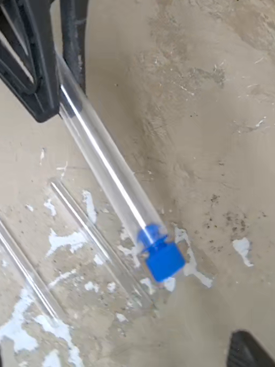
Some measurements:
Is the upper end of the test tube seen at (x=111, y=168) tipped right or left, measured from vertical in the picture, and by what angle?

30 degrees left

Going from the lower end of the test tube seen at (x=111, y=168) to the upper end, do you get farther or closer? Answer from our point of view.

farther

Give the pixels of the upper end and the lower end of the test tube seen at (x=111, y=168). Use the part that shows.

(x=49, y=62) and (x=174, y=276)

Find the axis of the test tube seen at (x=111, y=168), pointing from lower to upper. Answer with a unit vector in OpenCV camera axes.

[-0.53, -0.83, 0.15]

